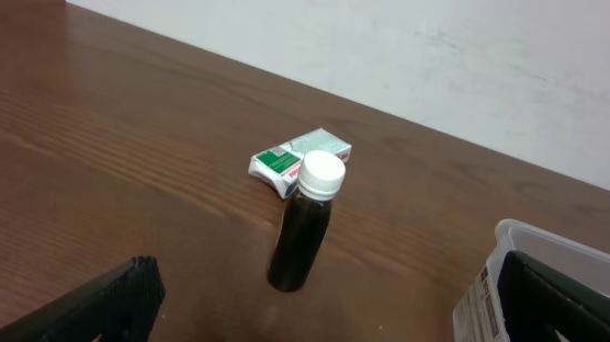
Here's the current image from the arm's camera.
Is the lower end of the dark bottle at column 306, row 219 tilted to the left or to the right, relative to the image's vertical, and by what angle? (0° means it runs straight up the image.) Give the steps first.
Ends: lower column 281, row 291; upper column 329, row 153
Result: To the left by 19°
